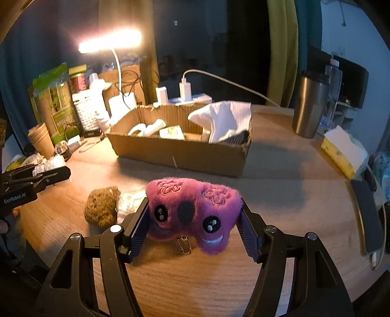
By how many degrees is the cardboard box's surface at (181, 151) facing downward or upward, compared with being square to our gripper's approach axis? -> 37° downward
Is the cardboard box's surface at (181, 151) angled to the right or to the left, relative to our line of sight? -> To the left
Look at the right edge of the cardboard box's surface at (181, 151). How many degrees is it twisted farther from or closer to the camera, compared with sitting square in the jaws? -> 16° closer to the camera
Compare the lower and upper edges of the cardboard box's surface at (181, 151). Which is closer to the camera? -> The upper edge
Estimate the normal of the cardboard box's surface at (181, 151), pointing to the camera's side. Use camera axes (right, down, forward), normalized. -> (-0.27, 0.75, -0.60)
